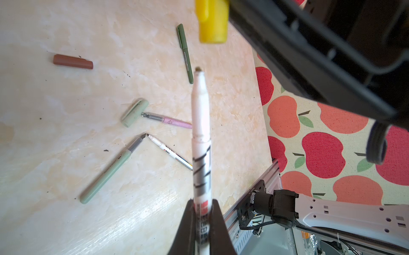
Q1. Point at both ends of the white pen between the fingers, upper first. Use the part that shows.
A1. (200, 67) and (203, 254)

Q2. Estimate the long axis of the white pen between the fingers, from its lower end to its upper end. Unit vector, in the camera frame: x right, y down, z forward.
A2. (-0.01, -0.98, -0.18)

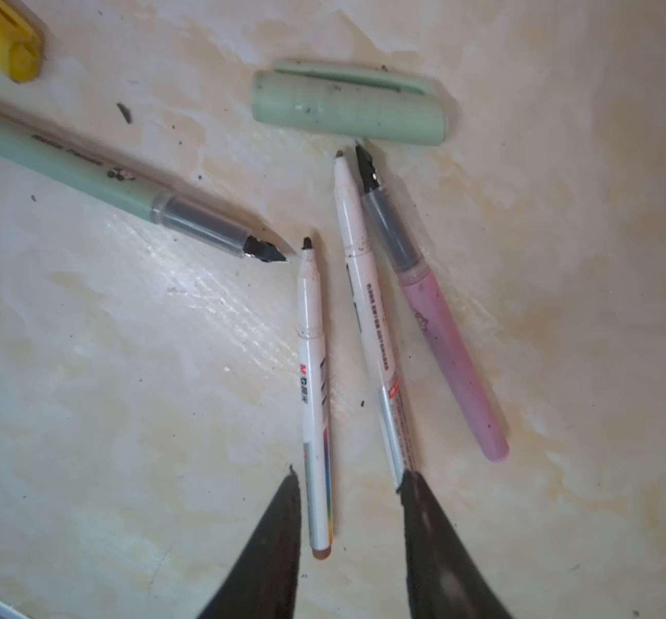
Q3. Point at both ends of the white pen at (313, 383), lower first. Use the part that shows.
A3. (322, 559) and (305, 237)

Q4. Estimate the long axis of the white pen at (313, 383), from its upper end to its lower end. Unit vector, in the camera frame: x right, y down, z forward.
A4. (0.03, 0.95, 0.32)

